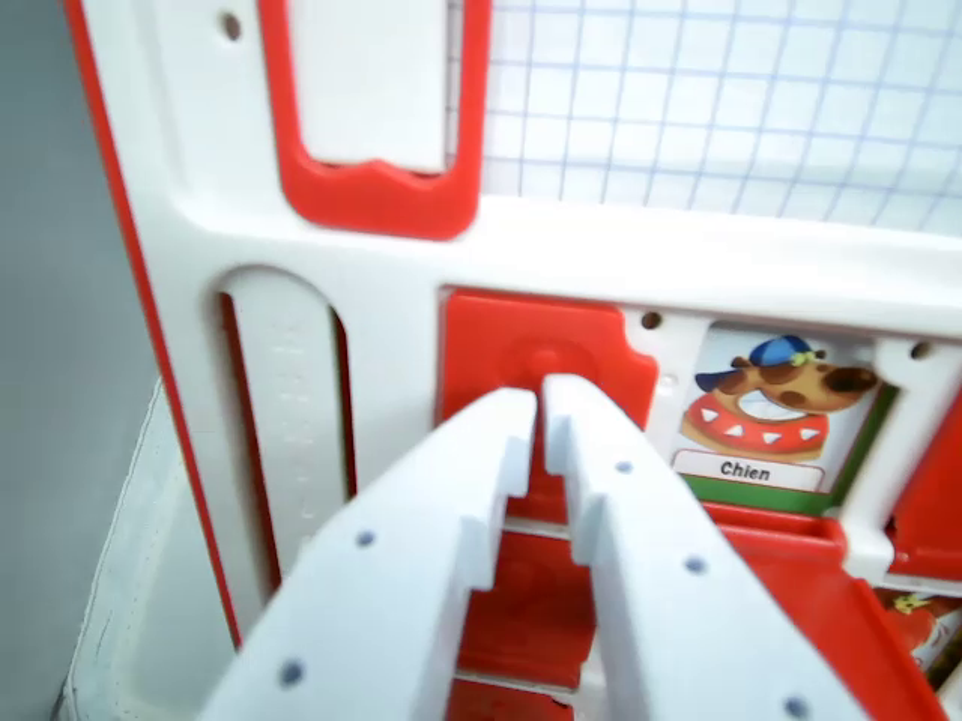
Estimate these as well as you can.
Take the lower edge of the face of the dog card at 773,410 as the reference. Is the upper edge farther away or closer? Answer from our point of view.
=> closer
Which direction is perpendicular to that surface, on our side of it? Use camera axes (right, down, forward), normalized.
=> x=-0.16, y=0.48, z=-0.86
